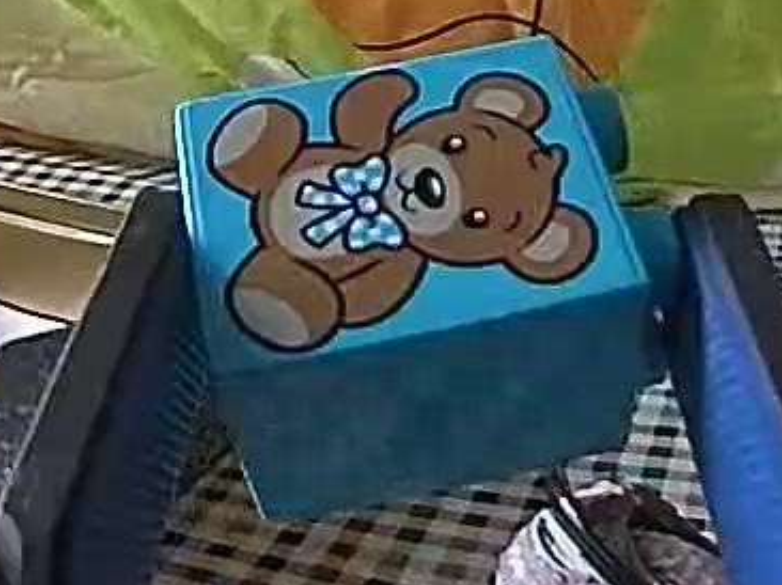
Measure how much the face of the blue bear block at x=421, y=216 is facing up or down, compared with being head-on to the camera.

up by 35°

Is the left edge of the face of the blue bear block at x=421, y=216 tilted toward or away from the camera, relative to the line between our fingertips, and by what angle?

away by 4°

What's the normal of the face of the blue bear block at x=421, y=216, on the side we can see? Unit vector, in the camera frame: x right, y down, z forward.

(-0.09, -0.53, -0.84)

